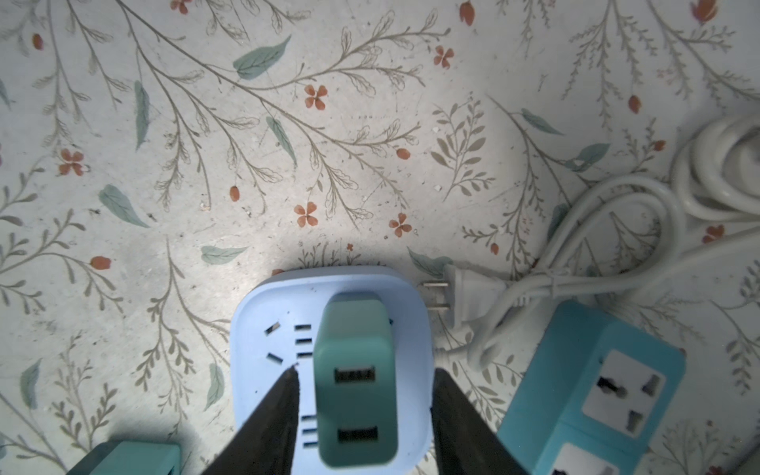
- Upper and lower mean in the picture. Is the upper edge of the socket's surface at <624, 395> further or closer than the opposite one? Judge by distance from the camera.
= Closer
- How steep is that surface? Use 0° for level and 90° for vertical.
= 0 degrees
